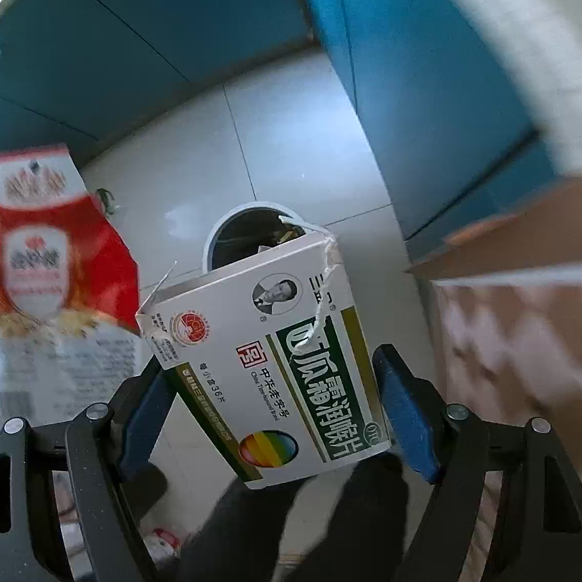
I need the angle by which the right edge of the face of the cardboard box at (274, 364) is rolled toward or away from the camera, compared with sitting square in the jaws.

Away from the camera by 2 degrees

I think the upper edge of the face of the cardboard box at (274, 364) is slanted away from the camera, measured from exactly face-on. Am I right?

No

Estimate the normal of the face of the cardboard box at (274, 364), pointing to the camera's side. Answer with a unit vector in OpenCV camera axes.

[0.07, 0.32, -0.95]

